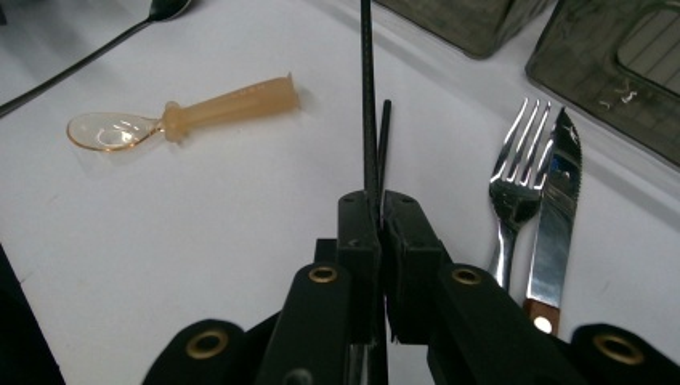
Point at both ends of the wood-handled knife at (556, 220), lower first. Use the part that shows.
(540, 331) and (571, 109)
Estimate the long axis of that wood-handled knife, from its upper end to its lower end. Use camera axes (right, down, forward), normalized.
[-0.38, 0.83, -0.42]
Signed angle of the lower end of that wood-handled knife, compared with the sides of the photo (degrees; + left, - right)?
8
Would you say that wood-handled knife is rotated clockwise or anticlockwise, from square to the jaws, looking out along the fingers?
Clockwise
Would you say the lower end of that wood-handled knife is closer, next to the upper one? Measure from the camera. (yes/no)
Yes
